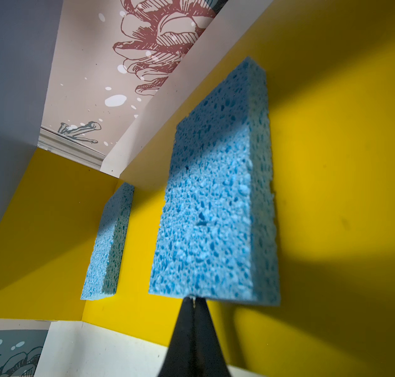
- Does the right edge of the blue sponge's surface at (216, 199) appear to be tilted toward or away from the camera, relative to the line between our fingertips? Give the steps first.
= Normal (right, down, forward): [-0.77, -0.35, -0.54]
Line between the fingertips: [1.00, 0.00, 0.02]
Result: Toward the camera.
